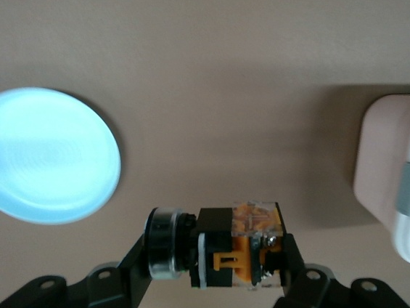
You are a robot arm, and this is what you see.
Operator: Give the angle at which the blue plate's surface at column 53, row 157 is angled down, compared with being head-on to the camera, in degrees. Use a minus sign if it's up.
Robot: 21
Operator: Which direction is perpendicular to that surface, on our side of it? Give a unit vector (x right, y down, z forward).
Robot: x=0.09, y=0.32, z=-0.94
